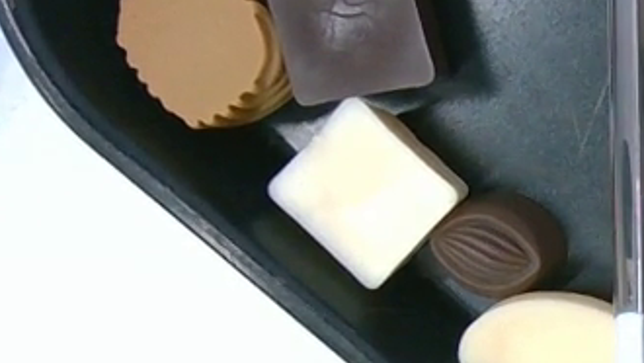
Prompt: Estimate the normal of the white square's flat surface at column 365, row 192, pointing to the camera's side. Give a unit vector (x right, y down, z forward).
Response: (-0.46, 0.09, -0.89)

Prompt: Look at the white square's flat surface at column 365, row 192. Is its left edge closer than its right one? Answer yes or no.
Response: No

